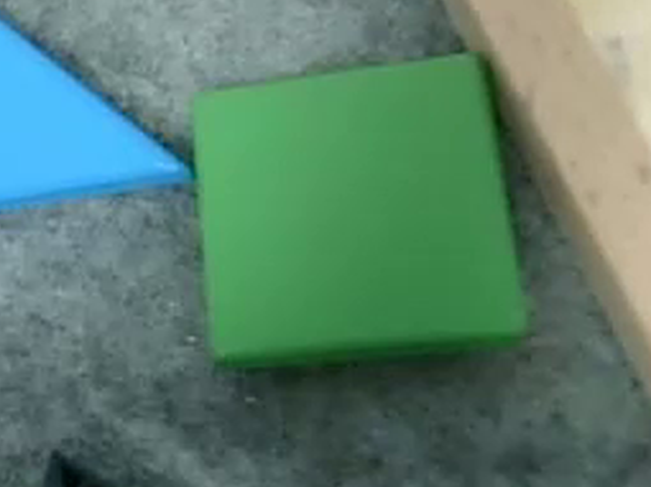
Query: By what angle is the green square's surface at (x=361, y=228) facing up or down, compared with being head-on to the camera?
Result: up by 16°
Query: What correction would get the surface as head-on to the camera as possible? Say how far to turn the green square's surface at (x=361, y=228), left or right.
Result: turn it left by 2°
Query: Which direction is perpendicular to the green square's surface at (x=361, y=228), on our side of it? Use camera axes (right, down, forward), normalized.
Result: (0.01, -0.27, -0.96)
